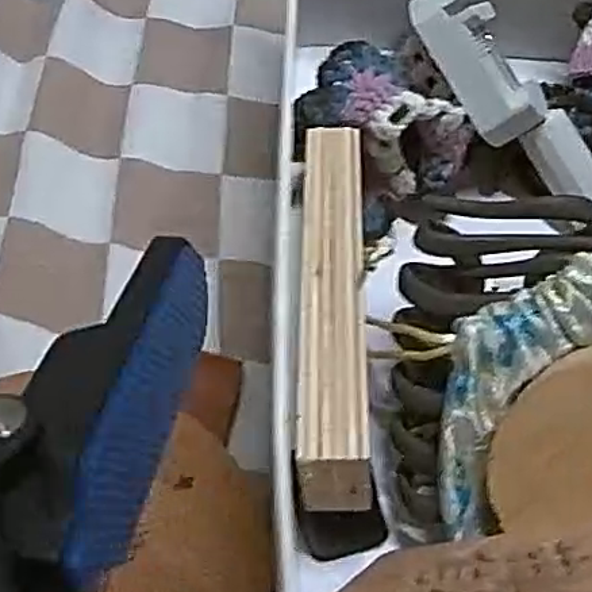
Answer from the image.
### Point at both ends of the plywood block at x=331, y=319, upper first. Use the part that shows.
x=334, y=127 and x=329, y=510

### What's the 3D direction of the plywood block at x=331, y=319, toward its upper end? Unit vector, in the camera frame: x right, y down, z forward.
(0.05, -0.80, 0.60)

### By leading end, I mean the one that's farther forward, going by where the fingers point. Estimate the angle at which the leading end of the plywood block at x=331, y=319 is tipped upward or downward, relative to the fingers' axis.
20 degrees up

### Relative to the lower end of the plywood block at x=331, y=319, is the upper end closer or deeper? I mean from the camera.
deeper

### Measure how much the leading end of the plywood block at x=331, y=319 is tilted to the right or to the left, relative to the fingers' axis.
2 degrees left

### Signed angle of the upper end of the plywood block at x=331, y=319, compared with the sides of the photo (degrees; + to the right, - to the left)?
1

